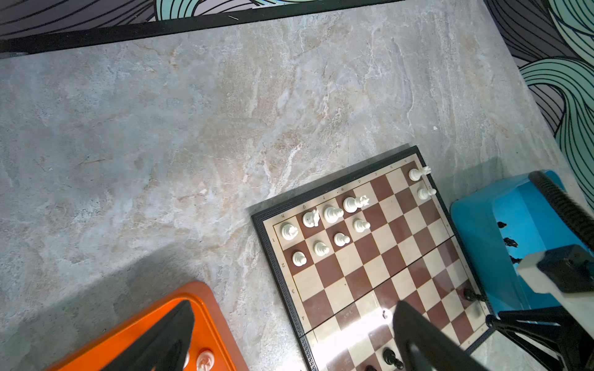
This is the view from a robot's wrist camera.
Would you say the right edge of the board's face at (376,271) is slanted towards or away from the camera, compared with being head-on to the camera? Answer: away
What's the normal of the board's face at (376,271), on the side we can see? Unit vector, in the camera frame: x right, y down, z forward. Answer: [0.27, -0.22, -0.94]
